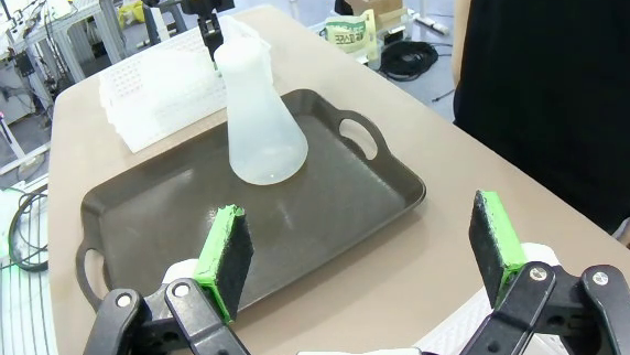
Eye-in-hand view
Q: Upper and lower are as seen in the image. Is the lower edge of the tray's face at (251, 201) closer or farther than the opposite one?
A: closer
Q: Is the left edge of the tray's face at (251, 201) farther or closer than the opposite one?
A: farther
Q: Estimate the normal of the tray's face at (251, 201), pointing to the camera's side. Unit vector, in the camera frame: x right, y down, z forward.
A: [-0.17, -0.67, -0.72]
